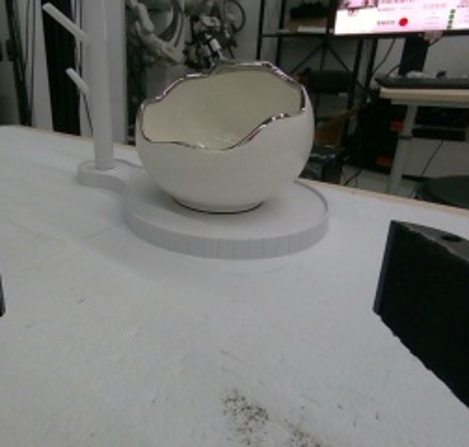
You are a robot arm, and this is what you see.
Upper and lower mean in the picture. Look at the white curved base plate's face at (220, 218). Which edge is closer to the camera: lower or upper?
Lower
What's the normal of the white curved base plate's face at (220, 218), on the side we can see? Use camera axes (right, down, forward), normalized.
x=0.06, y=-0.91, z=-0.41
